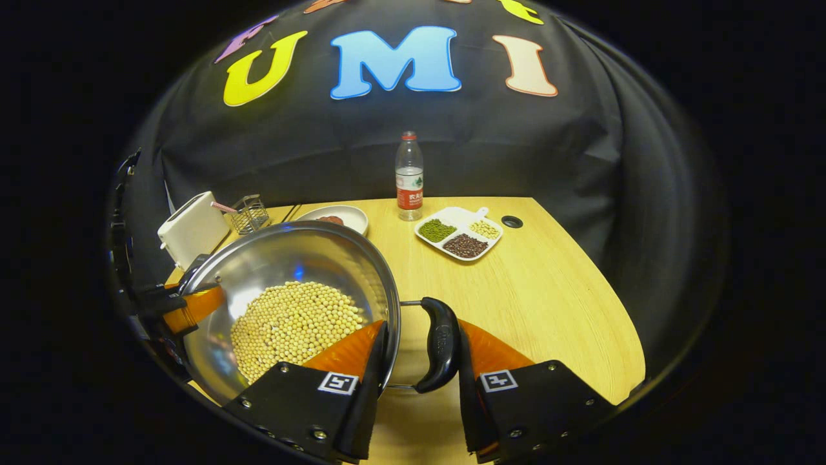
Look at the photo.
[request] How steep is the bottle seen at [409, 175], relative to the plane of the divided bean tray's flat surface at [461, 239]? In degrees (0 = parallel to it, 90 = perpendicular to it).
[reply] 77 degrees.
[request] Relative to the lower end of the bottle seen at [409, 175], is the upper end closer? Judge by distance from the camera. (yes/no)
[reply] Yes.
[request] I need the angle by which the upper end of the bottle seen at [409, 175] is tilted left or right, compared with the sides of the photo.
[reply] 0 degrees.
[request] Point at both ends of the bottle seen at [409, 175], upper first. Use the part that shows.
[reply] [409, 131] and [409, 220]
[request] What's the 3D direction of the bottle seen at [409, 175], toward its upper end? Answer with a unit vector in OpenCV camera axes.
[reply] [0.00, -0.90, -0.44]
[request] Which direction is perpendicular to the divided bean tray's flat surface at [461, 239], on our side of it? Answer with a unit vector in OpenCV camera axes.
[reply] [-0.05, -0.78, -0.63]
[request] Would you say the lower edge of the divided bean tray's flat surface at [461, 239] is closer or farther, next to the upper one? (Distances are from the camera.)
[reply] Closer.
